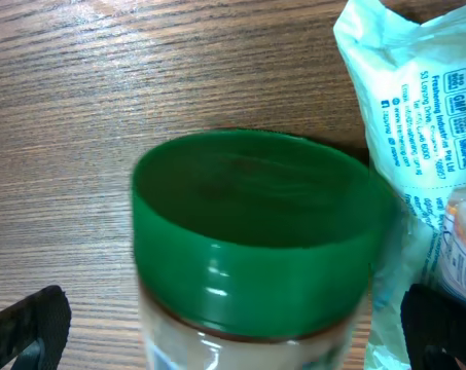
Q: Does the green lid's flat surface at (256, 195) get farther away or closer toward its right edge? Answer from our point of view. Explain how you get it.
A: Normal (right, down, forward): [0.07, -0.80, -0.59]
Result: farther away
